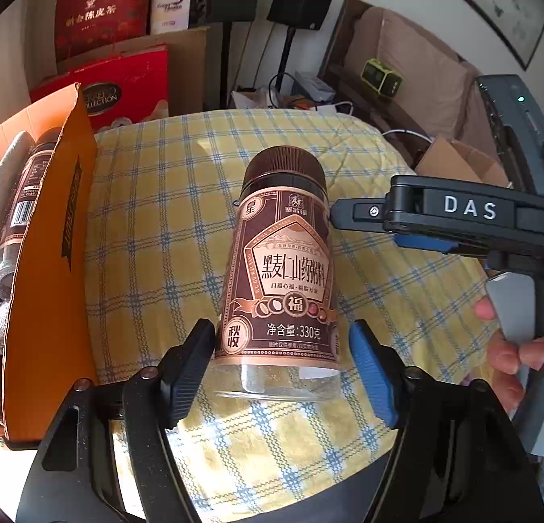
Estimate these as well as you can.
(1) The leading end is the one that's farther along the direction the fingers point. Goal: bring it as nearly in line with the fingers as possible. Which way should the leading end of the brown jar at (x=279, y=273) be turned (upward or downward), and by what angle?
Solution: Turn it down by 45 degrees.
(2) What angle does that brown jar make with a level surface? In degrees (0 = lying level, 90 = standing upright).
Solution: 2 degrees.
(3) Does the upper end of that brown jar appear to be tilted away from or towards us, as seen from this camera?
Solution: Away.
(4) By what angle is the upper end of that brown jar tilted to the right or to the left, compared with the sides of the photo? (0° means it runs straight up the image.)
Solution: Right by 3 degrees.
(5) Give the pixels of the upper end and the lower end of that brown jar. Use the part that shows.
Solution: (x=286, y=145) and (x=272, y=400)
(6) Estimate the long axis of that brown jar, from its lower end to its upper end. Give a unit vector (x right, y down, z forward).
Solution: [0.06, -0.87, 0.49]
